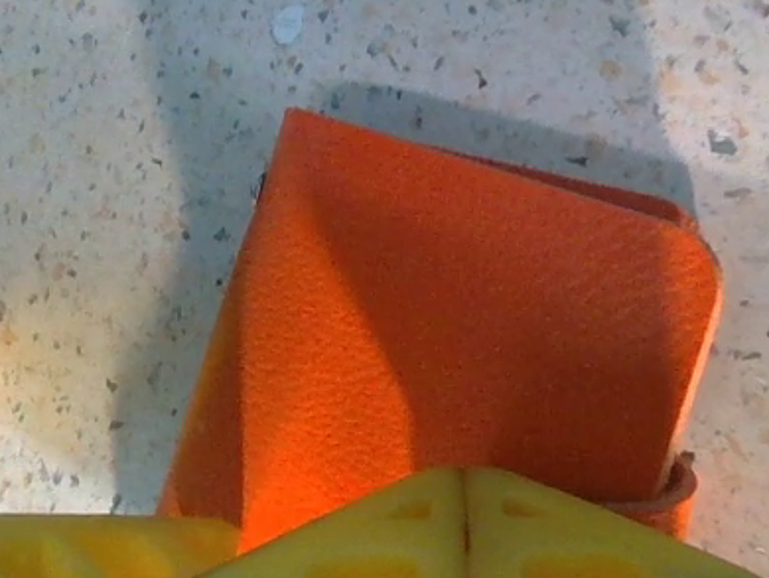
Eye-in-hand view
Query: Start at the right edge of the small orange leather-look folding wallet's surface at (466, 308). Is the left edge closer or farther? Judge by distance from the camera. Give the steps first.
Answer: Normal (right, down, forward): [-0.53, 0.08, -0.84]
Result: farther
